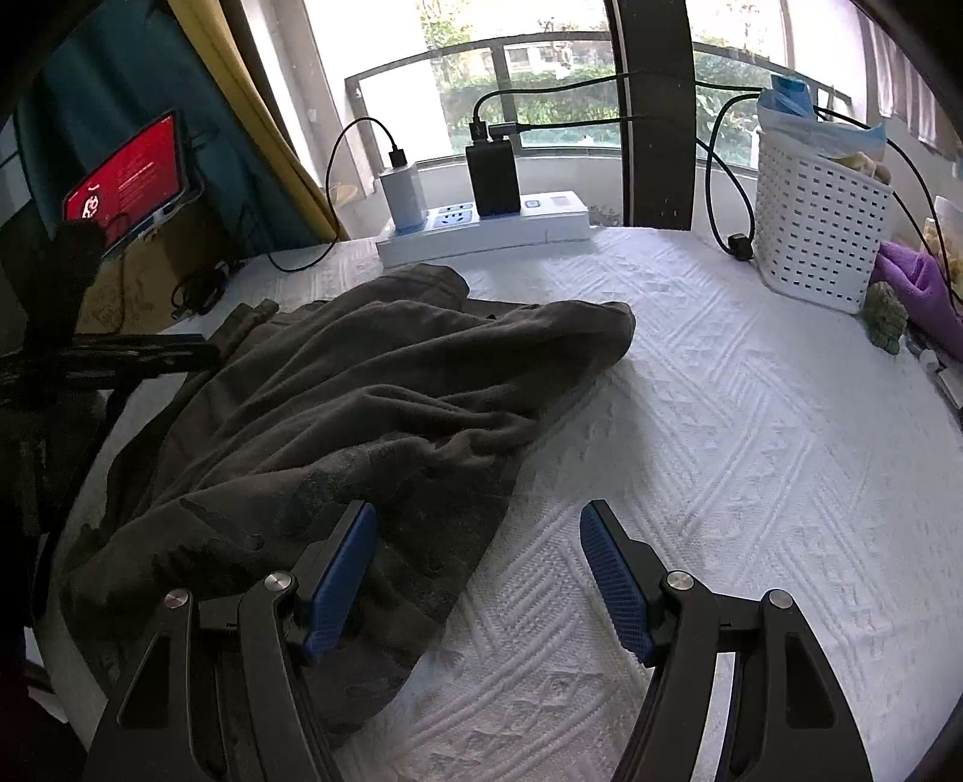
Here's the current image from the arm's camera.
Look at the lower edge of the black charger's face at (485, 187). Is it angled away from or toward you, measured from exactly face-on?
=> away from me
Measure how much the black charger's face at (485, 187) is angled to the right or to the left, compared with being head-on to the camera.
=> to the left by 3 degrees
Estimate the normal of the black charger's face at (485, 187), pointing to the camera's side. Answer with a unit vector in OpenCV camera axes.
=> x=-0.06, y=0.72, z=-0.69
